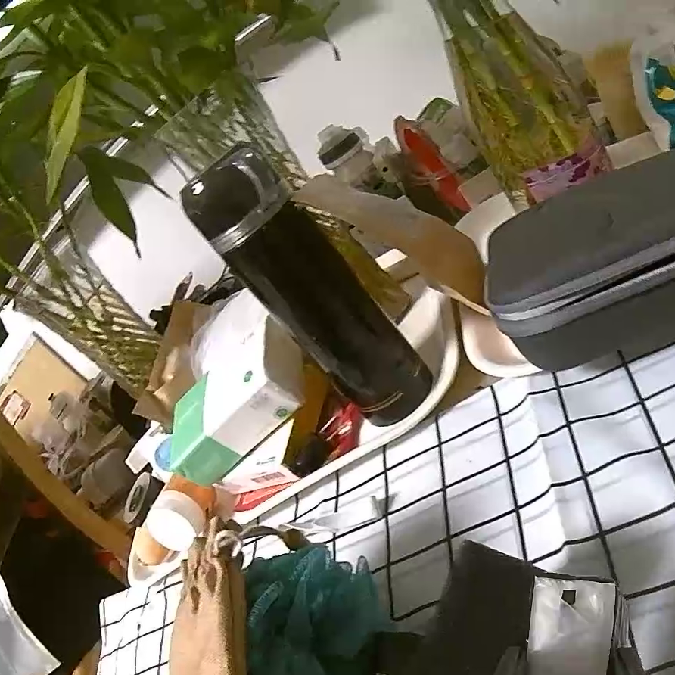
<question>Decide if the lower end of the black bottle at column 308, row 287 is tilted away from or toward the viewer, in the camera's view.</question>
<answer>away</answer>
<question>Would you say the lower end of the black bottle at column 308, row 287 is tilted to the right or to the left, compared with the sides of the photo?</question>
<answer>right</answer>
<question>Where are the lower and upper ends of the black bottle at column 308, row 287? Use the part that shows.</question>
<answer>column 412, row 411 and column 209, row 165</answer>
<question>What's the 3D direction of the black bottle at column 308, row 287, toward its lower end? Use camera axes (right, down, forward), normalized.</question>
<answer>[0.59, 0.68, 0.44]</answer>
